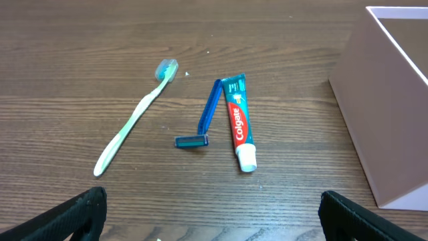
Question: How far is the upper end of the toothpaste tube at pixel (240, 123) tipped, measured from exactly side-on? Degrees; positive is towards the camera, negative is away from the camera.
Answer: -40

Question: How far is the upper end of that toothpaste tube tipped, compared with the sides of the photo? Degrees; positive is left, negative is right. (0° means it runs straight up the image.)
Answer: 9

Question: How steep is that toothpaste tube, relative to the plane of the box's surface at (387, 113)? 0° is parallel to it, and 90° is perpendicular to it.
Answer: 7 degrees

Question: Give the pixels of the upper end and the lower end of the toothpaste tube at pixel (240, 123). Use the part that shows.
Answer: (232, 75) and (248, 172)

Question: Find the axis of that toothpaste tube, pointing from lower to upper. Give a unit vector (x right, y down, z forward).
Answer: [-0.05, -0.77, 0.64]

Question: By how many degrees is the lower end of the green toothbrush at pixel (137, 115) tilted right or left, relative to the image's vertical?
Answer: 37 degrees left

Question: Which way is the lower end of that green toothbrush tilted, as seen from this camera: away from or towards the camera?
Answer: towards the camera

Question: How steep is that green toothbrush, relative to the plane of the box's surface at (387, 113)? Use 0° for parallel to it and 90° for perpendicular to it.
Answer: 17 degrees

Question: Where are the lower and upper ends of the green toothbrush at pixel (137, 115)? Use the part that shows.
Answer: (93, 174) and (177, 61)

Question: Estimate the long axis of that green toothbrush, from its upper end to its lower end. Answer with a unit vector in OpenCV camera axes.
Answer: [-0.36, 0.75, -0.55]

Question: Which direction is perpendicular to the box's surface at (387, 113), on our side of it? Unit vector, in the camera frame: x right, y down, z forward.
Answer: [-1.00, -0.04, 0.06]

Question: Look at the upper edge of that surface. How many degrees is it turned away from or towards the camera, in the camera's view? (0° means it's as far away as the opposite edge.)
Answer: 5 degrees away from the camera

